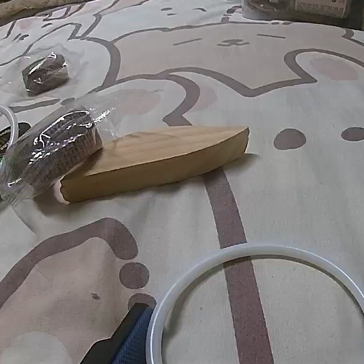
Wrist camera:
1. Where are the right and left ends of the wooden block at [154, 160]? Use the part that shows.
[250, 137] and [60, 189]
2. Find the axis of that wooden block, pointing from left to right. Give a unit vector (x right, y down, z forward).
x=0.96, y=-0.25, z=0.06
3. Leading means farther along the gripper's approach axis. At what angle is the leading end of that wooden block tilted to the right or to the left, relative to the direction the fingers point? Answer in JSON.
{"direction": "right", "degrees": 70}
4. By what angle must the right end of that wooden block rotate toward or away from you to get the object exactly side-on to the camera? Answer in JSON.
{"turn": "none", "degrees": 0}
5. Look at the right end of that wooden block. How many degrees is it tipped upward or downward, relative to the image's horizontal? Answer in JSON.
{"direction": "up", "degrees": 15}
